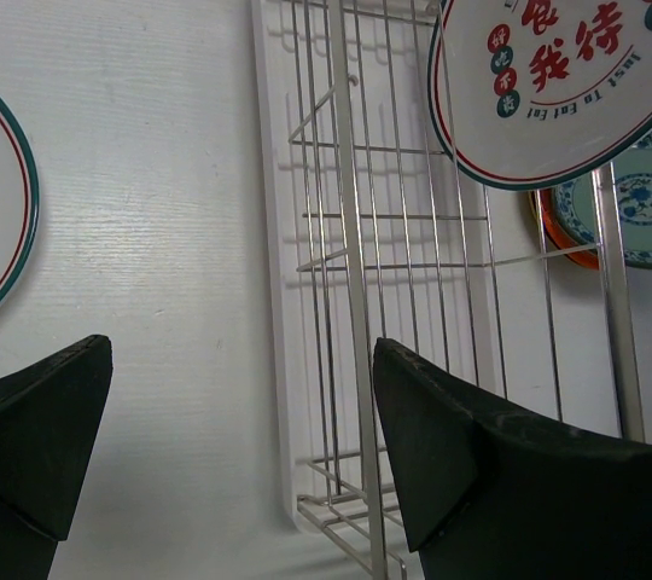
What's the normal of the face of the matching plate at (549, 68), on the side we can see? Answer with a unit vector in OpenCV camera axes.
[-0.86, 0.02, -0.51]

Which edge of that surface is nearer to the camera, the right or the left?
right

